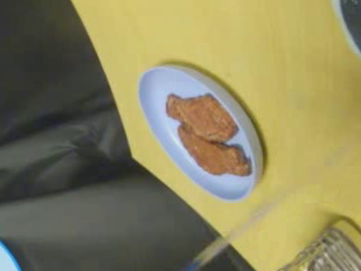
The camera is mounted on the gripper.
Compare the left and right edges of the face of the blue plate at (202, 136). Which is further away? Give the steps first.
Normal (right, down, forward): (-0.81, 0.40, -0.43)
Result: Left
